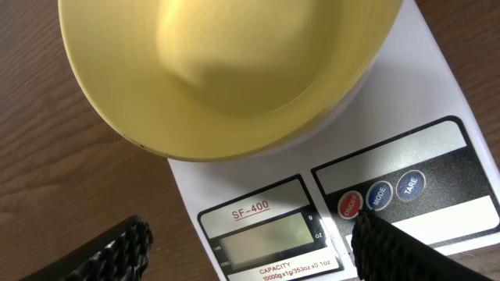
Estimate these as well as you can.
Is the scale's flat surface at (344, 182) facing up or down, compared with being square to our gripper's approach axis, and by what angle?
20 degrees up
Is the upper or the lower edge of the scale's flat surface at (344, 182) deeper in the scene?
lower
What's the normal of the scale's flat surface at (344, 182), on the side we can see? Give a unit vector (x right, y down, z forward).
(-0.29, 0.09, -0.95)
